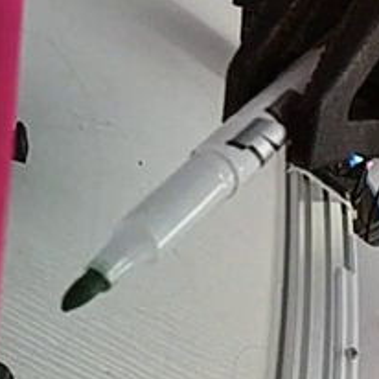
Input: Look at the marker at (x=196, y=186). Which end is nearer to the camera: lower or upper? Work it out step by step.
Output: Ends: lower (x=65, y=312); upper (x=320, y=51)
Axis, upper to lower (right, down, forward): [-0.56, 0.55, -0.62]
Result: lower
